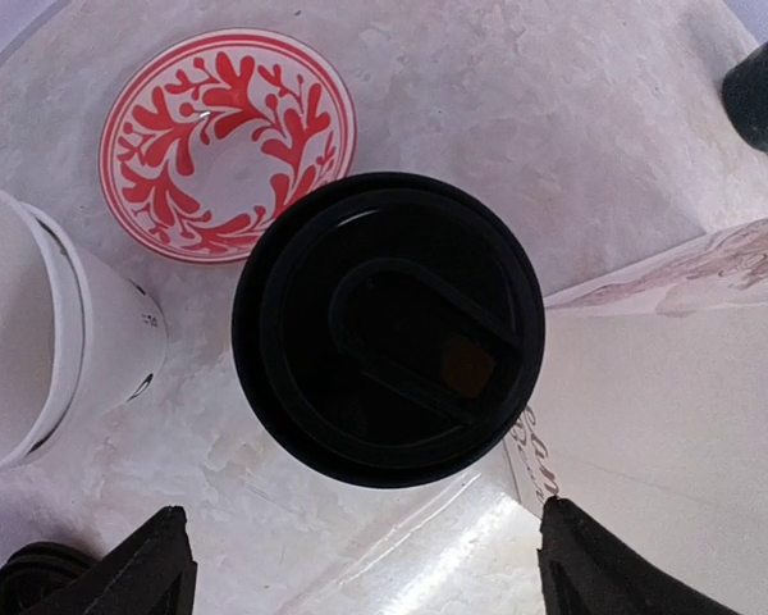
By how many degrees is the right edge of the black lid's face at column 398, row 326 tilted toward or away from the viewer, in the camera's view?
8 degrees away
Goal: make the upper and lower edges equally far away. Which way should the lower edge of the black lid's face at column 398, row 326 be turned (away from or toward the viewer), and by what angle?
turn it 2 degrees away from the viewer
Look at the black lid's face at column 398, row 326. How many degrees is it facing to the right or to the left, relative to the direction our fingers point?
3 degrees right
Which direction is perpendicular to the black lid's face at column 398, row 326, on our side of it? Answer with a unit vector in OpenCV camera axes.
[0.10, -0.08, -0.99]
